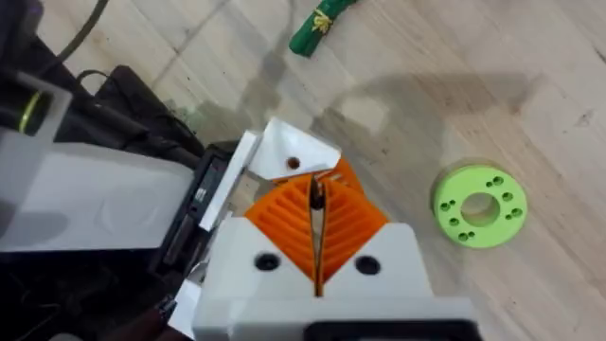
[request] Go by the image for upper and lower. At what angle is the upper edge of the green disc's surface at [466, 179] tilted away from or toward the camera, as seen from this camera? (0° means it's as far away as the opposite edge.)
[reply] 18 deg toward
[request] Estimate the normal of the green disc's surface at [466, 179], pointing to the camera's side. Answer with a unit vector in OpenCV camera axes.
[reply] (-0.22, 0.28, -0.93)
